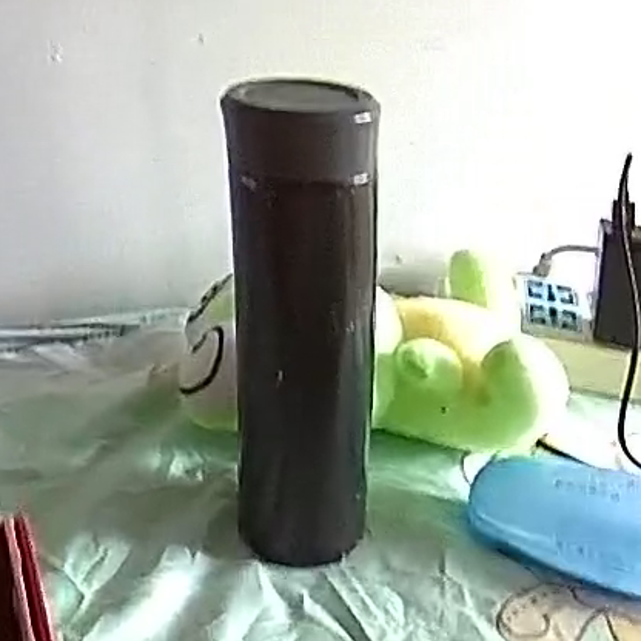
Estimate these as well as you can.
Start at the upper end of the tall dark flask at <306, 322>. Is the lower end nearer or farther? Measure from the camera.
farther
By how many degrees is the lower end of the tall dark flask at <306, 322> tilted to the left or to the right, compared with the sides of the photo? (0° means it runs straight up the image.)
to the right by 1°
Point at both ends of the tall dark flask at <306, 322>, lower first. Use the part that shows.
<302, 566> and <296, 79>
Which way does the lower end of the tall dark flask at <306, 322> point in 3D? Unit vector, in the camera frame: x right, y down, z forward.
[-0.02, 0.91, 0.41]
